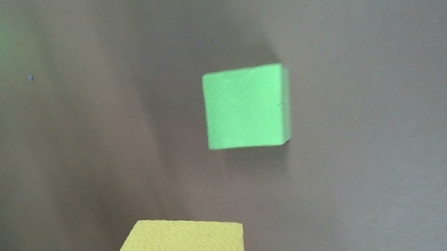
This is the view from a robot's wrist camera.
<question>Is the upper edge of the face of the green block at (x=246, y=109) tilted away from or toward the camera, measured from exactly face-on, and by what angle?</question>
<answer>toward by 3 deg</answer>
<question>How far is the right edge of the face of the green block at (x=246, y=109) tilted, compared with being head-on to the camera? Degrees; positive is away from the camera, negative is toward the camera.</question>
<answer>-11</answer>
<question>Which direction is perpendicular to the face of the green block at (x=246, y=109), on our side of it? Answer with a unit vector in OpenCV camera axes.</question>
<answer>x=-0.26, y=0.09, z=-0.96</answer>
